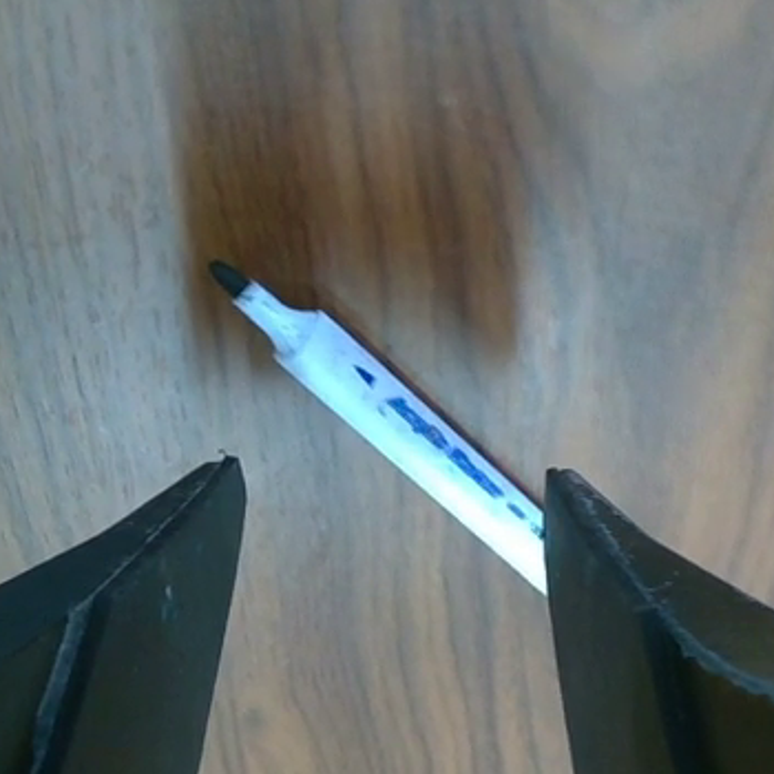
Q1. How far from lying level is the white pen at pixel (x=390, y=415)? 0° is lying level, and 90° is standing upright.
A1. 3°.

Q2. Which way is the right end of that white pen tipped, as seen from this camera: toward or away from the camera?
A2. Away.

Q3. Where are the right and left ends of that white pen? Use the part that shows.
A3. (x=564, y=568) and (x=217, y=262)

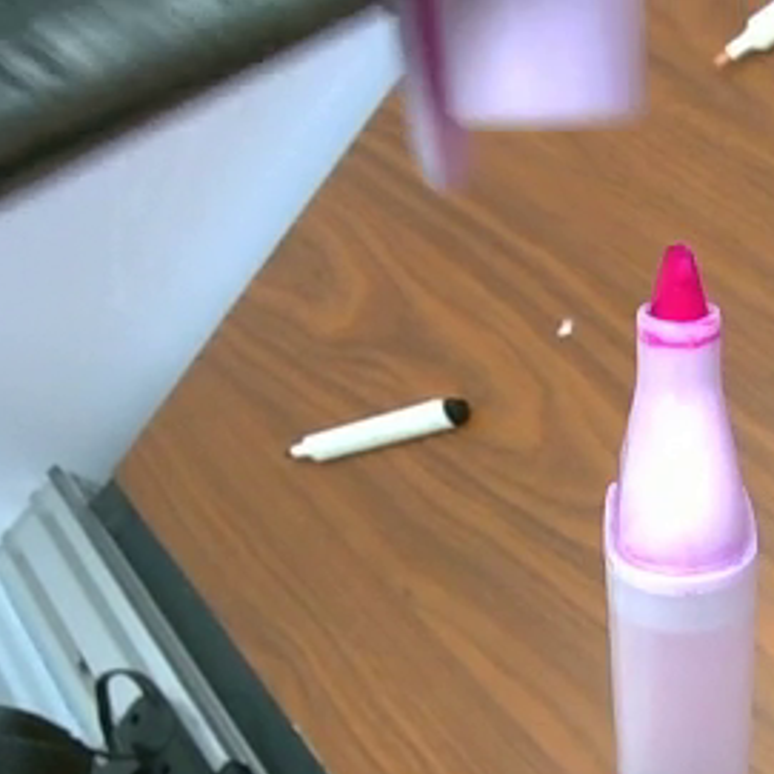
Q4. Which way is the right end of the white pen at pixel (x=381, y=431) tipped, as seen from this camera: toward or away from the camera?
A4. Toward.

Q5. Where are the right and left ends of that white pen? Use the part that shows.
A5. (x=469, y=407) and (x=290, y=455)

